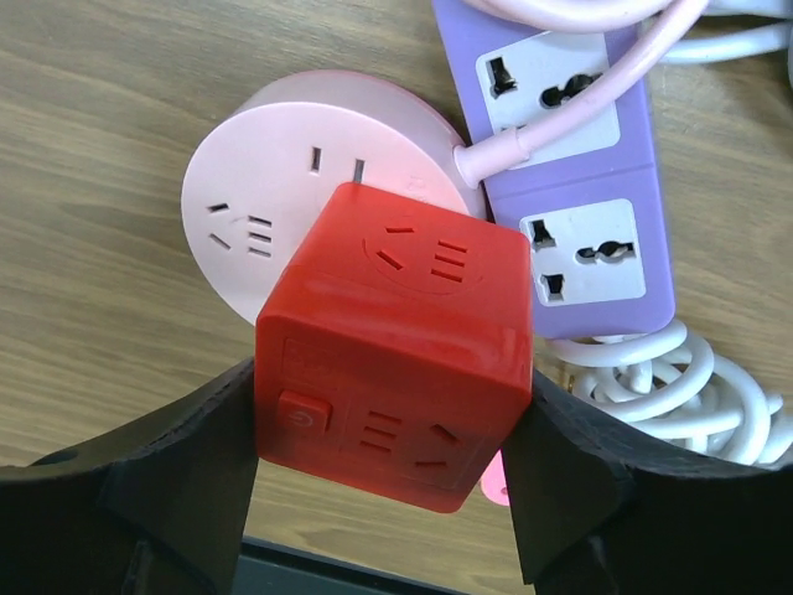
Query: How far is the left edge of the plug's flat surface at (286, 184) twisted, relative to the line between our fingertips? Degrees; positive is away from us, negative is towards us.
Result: 11
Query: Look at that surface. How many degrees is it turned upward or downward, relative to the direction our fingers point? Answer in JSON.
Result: {"direction": "up", "degrees": 15}
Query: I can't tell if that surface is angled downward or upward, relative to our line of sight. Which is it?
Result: Down
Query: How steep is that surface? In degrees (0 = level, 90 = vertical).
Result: 11°
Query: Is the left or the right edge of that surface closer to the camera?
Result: Right
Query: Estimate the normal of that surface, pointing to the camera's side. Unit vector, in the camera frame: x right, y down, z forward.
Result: x=-0.19, y=0.56, z=-0.81
